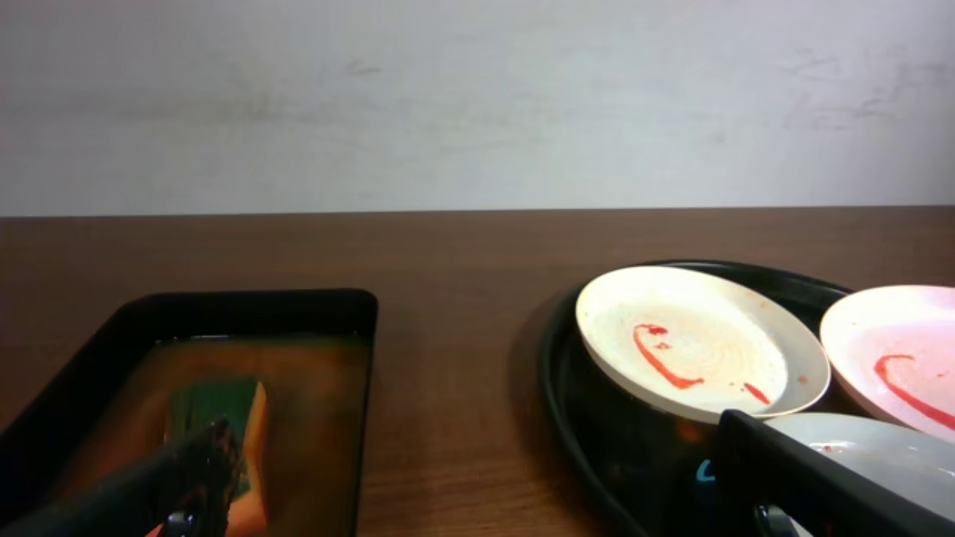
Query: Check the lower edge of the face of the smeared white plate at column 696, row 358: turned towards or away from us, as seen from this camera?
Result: towards
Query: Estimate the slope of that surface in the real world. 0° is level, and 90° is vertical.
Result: 2 degrees
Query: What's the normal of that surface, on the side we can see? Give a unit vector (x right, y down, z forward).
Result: [0.04, -0.85, -0.53]
